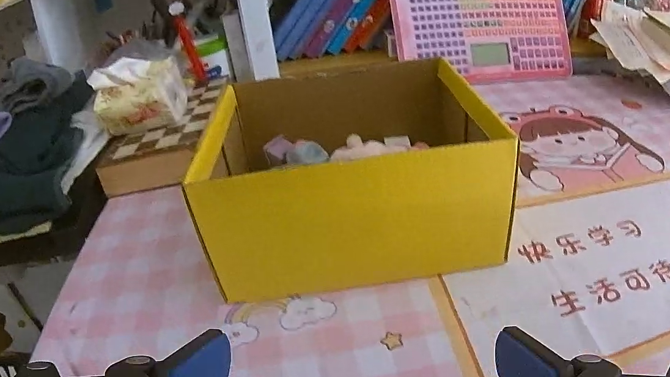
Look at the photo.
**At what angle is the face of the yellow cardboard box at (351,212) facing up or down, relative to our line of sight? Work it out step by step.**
Normal (right, down, forward): (0.06, 0.54, -0.84)
Result: 36 degrees down

